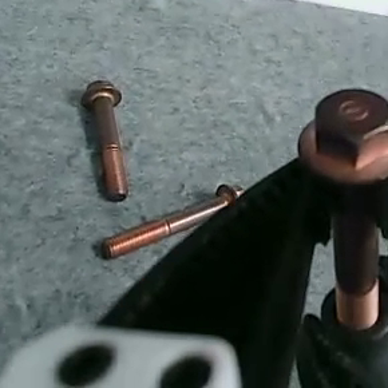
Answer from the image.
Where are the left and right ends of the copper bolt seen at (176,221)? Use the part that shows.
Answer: (102,254) and (243,191)
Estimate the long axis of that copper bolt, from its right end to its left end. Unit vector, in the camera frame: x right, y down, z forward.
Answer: (-0.79, 0.32, -0.53)
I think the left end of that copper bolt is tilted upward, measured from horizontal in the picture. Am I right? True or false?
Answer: false
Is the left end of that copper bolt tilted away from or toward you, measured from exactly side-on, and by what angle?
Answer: 30° toward
